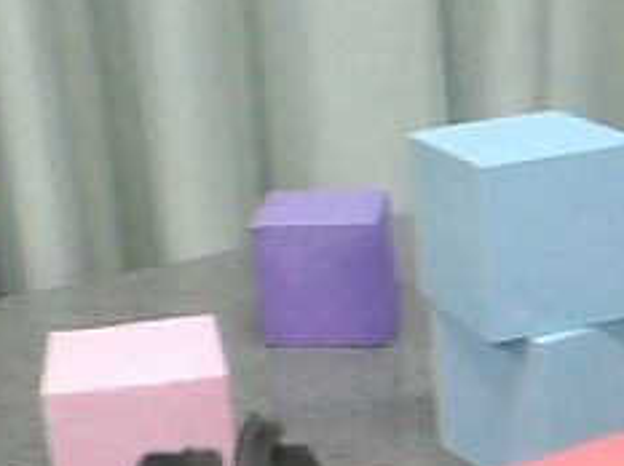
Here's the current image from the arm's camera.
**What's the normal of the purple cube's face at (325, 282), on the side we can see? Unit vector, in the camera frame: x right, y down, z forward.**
(-0.18, 0.32, -0.93)

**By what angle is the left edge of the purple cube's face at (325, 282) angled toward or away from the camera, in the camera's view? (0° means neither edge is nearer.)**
away by 11°

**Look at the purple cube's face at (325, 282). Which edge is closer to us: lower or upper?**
upper

